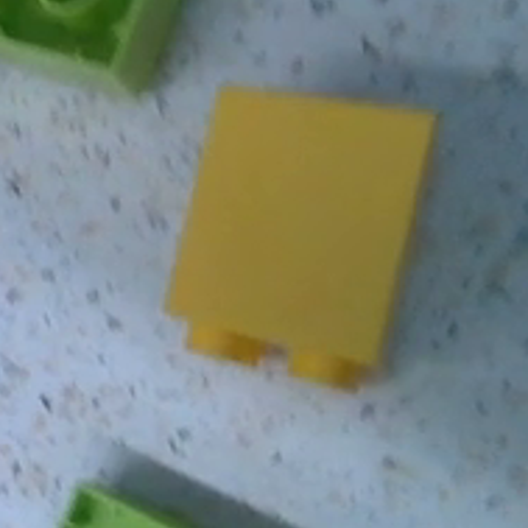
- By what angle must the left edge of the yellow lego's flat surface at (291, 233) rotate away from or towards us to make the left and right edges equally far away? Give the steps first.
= Normal (right, down, forward): (-0.13, -0.14, -0.98)
Result: Turn it towards us by 6 degrees
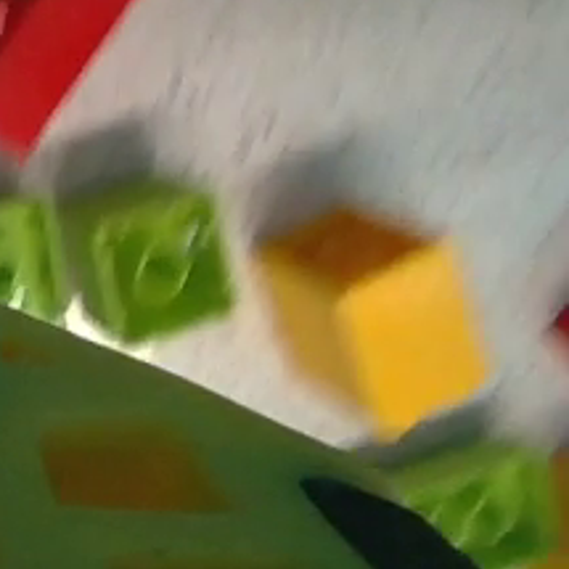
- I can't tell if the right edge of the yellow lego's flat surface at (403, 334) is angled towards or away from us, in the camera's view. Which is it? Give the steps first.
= Normal (right, down, forward): (0.59, 0.32, -0.74)
Result: Away from us
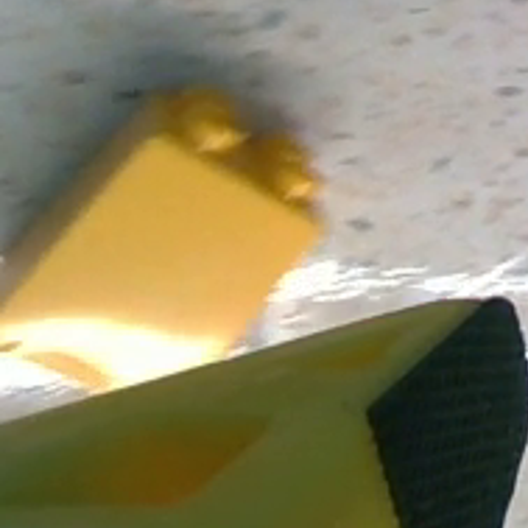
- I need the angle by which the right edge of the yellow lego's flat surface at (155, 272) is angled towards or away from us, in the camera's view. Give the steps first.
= Normal (right, down, forward): (0.08, 0.38, -0.92)
Result: Away from us by 1 degree
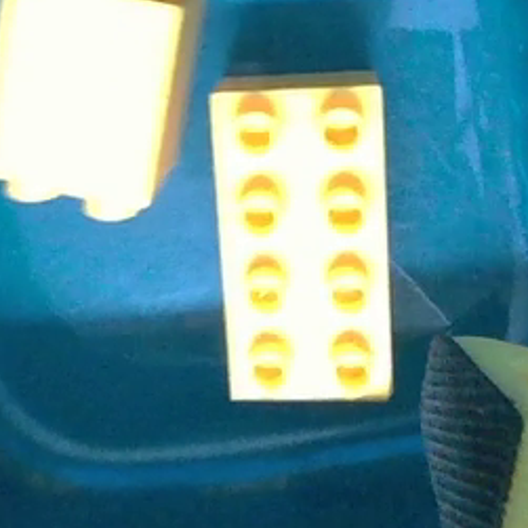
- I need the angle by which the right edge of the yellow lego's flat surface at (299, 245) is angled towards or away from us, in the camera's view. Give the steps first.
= Normal (right, down, forward): (-0.08, 0.38, -0.92)
Result: Towards us by 2 degrees
